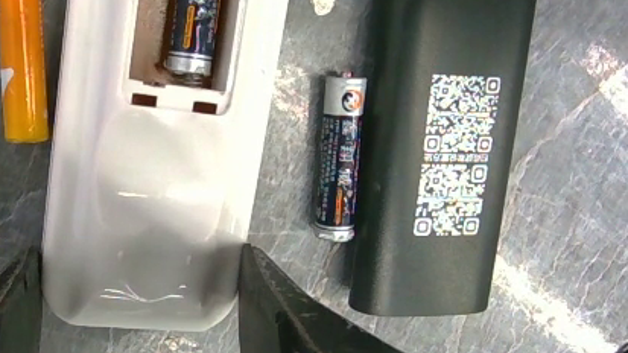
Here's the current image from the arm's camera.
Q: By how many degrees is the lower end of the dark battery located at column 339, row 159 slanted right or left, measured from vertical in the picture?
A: 5 degrees left
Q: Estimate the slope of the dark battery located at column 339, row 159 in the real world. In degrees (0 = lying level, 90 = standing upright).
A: 0 degrees
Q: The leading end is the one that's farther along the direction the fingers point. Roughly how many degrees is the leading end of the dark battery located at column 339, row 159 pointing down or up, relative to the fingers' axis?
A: 53 degrees up
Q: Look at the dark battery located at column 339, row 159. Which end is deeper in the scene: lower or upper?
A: lower
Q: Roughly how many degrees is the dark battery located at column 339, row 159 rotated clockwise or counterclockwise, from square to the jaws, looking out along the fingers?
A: 2 degrees clockwise
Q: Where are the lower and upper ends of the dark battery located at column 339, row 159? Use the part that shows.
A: column 332, row 240 and column 346, row 76
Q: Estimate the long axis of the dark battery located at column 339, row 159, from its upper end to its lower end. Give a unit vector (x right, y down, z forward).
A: (-0.07, 0.98, 0.18)
